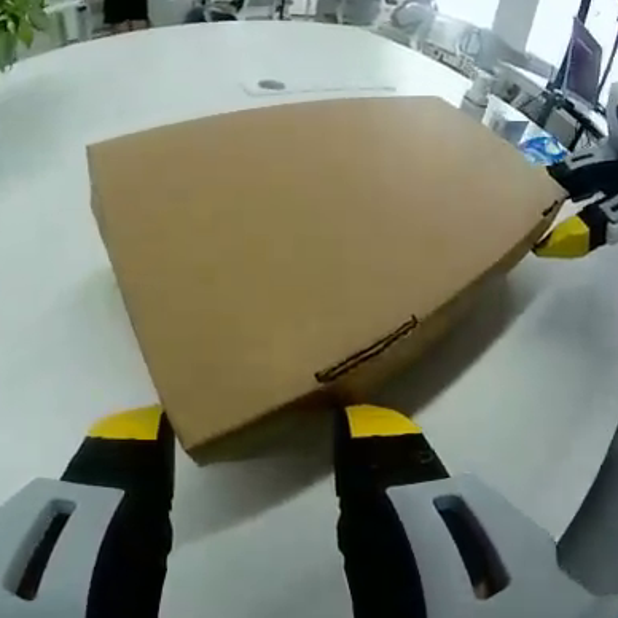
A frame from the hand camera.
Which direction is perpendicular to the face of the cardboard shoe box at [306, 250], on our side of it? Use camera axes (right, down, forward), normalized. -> x=0.22, y=-0.49, z=-0.84
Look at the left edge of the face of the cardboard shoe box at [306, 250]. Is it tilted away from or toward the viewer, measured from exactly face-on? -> Toward.
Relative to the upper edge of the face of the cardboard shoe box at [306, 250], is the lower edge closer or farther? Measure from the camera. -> Closer.
